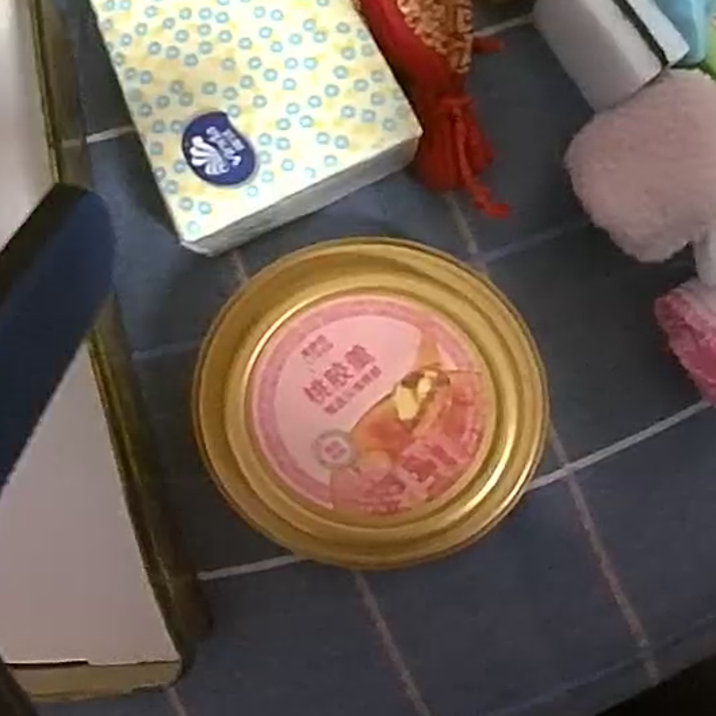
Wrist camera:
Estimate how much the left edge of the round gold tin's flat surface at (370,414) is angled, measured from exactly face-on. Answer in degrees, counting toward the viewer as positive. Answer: 1
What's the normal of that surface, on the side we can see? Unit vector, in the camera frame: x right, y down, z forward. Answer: [0.01, -0.02, -1.00]
